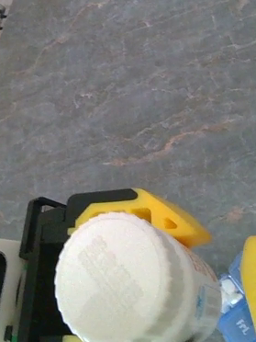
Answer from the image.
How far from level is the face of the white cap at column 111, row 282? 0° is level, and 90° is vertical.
13 deg.
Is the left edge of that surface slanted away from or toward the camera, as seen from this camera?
Away.
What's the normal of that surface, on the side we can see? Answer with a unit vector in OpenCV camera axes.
(-0.35, -0.32, -0.88)
